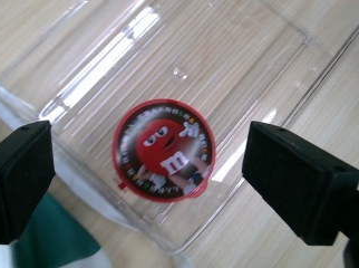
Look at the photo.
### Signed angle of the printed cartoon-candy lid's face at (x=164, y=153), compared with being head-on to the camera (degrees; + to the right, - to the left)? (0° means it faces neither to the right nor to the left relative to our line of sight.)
7

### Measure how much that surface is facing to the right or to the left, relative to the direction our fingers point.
1 deg left

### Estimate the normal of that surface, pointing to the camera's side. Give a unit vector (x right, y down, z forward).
x=0.18, y=-0.20, z=-0.96

